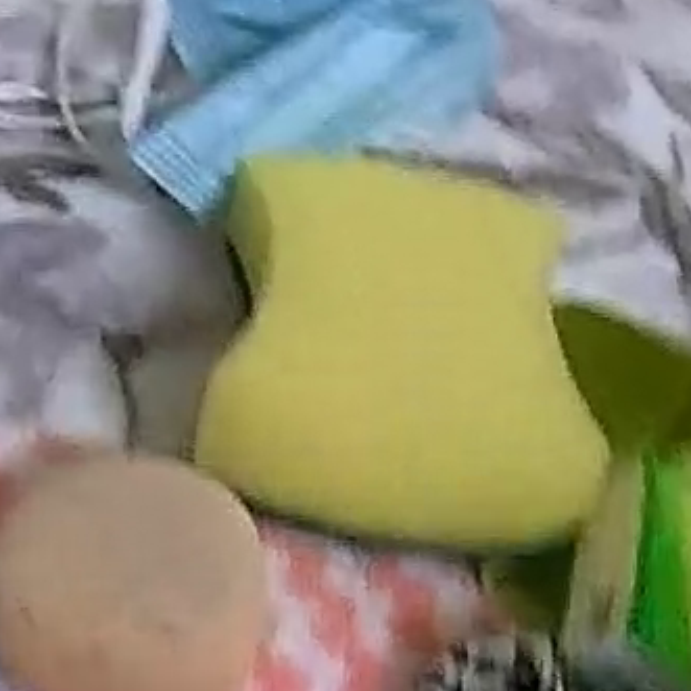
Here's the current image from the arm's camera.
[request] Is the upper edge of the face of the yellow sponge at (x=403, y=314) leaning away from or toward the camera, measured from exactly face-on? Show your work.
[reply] Normal (right, down, forward): (0.19, -0.74, -0.65)
Result: Away from the camera
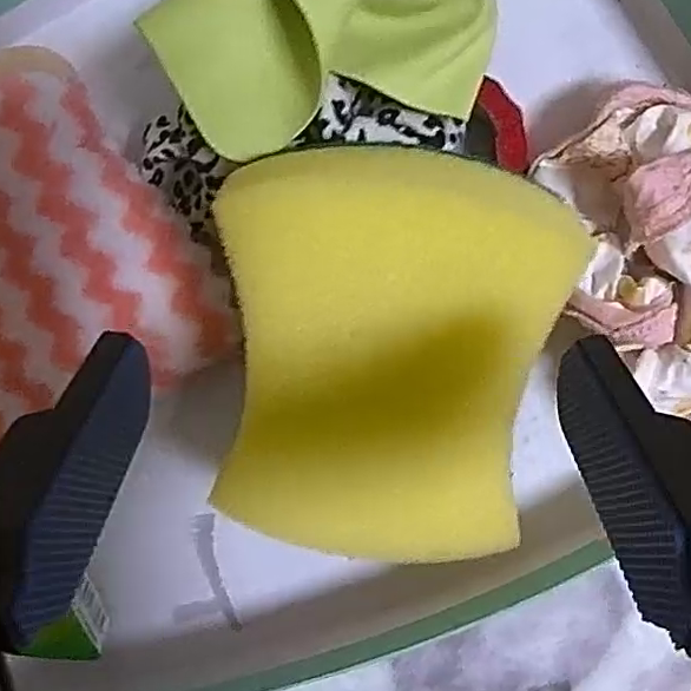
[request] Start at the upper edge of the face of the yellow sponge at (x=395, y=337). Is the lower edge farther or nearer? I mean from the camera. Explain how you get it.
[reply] Normal (right, down, forward): (-0.20, 0.31, -0.93)
Result: Farther
